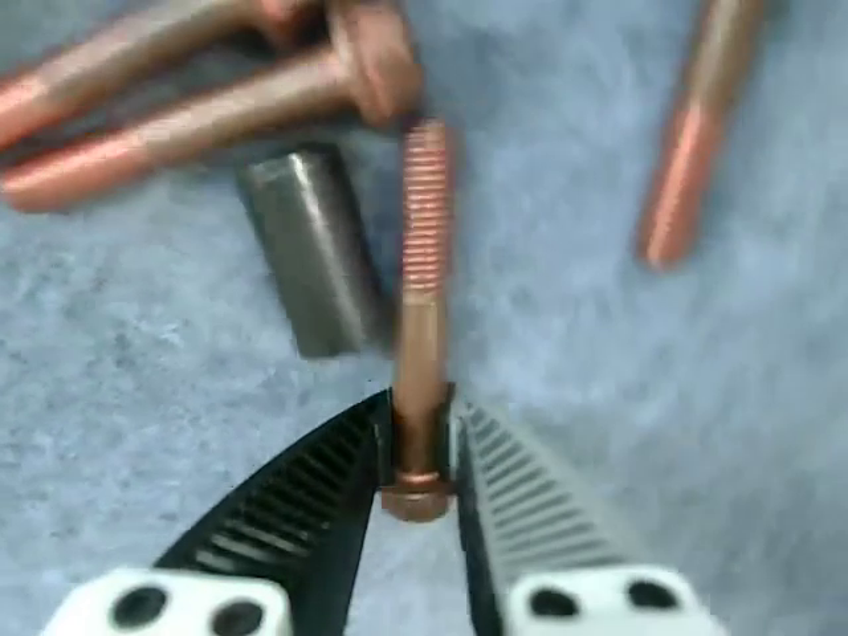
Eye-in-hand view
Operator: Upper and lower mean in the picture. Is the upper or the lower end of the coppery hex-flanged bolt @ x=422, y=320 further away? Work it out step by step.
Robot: Ends: lower x=416, y=521; upper x=428, y=119
Axis, upper to lower (right, down, forward): x=-0.03, y=0.90, z=0.43
Result: The lower end
